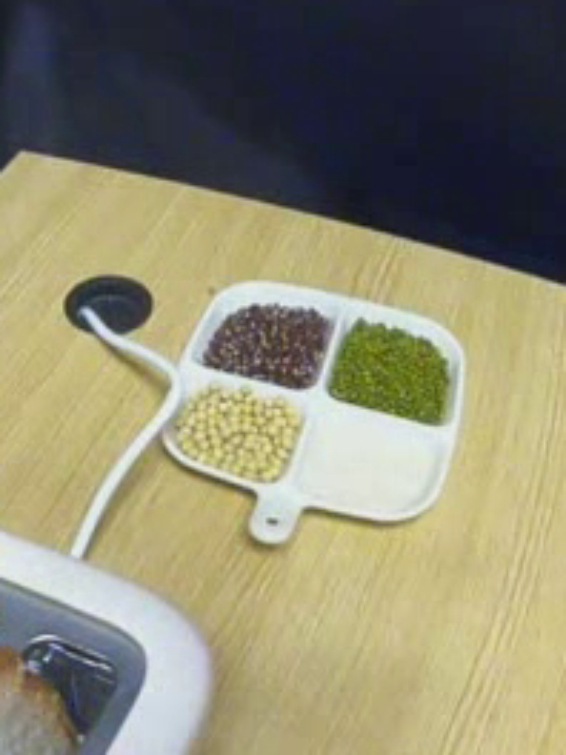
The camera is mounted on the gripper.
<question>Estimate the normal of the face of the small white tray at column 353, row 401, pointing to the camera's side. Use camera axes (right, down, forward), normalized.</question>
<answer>[0.08, -0.67, -0.73]</answer>
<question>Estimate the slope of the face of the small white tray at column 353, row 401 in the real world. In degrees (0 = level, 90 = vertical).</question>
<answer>1 degree</answer>
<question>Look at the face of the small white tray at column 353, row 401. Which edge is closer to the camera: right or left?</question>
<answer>the left edge</answer>
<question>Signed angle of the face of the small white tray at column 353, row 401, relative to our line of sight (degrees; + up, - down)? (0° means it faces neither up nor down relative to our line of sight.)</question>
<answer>41</answer>
